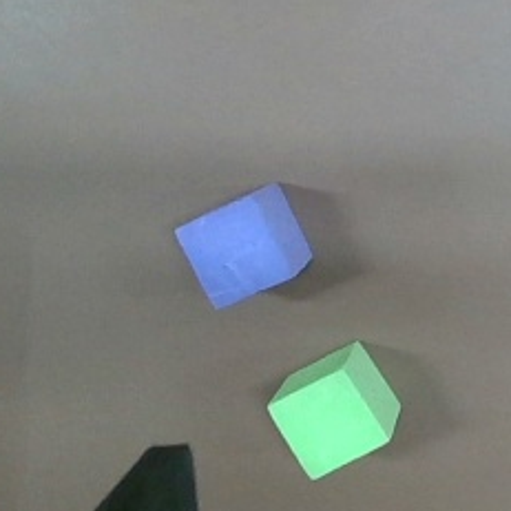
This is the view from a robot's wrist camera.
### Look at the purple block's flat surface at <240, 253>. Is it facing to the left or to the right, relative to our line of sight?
Left.

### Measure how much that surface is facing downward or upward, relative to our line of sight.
14° down.

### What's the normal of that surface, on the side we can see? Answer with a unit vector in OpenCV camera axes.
[-0.32, 0.22, -0.92]

